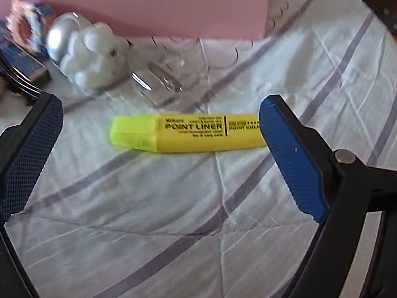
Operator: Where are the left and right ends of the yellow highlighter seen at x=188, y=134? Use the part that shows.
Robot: x=109, y=130 and x=266, y=132
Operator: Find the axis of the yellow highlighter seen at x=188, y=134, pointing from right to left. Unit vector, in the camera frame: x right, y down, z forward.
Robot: x=-1.00, y=-0.01, z=-0.02
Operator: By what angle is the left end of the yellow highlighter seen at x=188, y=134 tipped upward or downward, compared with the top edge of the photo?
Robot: up by 1 deg
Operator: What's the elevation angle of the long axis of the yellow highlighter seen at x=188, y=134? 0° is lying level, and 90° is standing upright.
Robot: 0 deg
